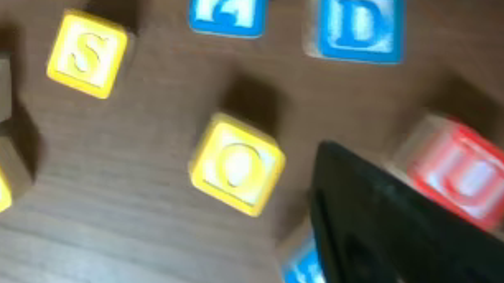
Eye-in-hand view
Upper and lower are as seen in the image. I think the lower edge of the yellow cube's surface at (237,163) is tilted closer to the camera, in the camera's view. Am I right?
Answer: no
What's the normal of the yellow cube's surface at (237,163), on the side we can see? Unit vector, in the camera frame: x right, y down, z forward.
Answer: (0.07, 0.18, -0.98)
